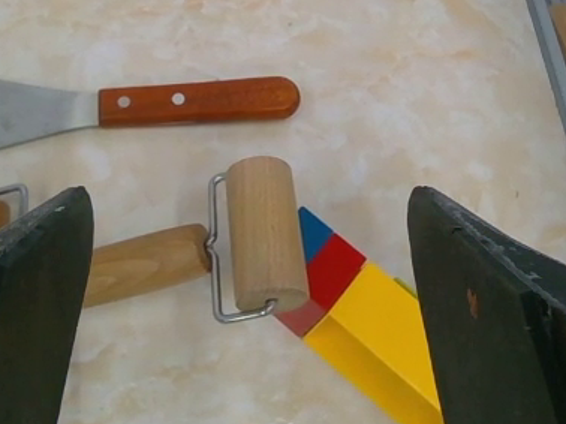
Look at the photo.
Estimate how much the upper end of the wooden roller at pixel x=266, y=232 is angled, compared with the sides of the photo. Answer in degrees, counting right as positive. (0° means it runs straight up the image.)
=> -6
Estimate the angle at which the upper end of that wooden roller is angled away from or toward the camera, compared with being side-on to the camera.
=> away by 26°
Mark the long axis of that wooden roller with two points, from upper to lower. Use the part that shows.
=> x=258, y=156 and x=274, y=311
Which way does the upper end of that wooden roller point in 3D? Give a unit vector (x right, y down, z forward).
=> x=-0.11, y=-0.88, z=0.46
